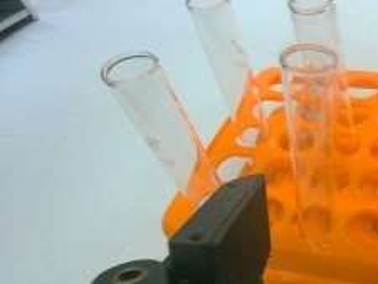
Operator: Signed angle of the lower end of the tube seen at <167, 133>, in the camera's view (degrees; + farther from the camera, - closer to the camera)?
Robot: 41
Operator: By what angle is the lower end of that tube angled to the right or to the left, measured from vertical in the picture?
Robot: To the right by 31 deg.
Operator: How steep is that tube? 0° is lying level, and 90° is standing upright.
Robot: 85 deg.
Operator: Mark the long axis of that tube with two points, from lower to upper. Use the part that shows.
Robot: <208, 199> and <120, 55>
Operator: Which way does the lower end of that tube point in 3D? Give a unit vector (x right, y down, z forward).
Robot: x=0.34, y=0.67, z=0.66
